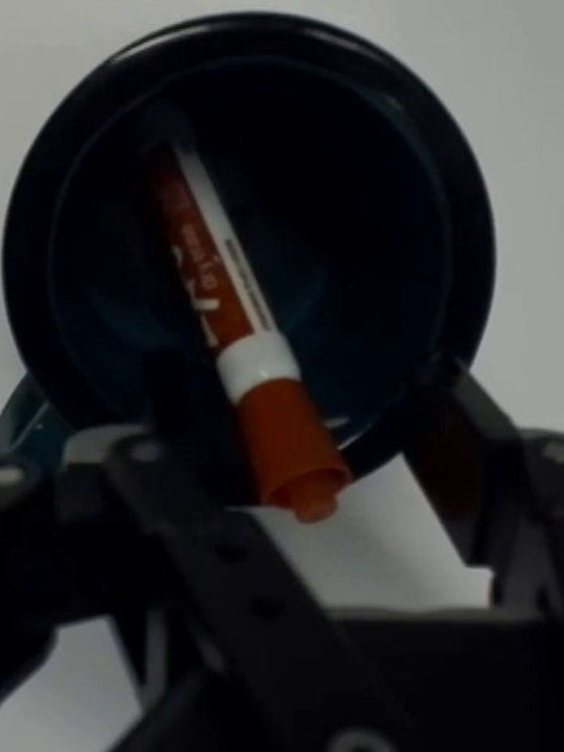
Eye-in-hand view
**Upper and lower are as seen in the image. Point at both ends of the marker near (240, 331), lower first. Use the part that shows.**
(322, 519) and (161, 150)

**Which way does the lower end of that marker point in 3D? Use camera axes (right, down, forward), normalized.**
x=0.36, y=0.81, z=-0.46

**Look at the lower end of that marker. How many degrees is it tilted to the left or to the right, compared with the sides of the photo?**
23 degrees to the right

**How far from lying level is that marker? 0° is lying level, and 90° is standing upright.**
47 degrees

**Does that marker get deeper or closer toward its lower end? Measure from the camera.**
closer

